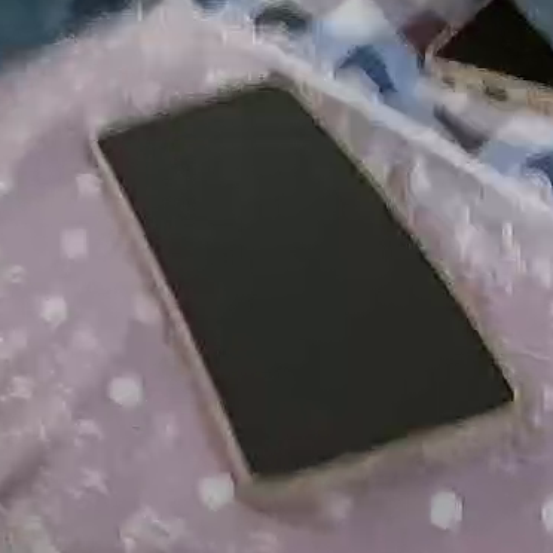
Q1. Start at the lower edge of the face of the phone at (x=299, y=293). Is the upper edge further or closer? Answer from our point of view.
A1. Further.

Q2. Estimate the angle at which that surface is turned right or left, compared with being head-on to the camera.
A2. 6° left.

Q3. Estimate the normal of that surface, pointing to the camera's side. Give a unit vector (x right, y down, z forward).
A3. [-0.10, -0.72, -0.69]

